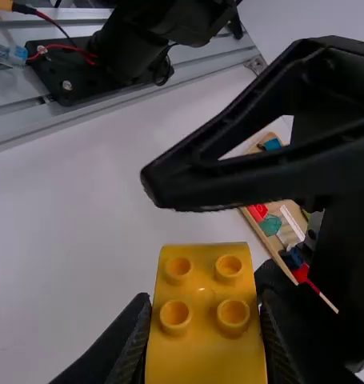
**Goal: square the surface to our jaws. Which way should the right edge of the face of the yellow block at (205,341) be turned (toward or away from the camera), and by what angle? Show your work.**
Normal (right, down, forward): (-0.03, -0.72, -0.70)
Line between the fingertips: (1.00, -0.01, -0.09)
Result: Turn it 2 deg toward the camera.

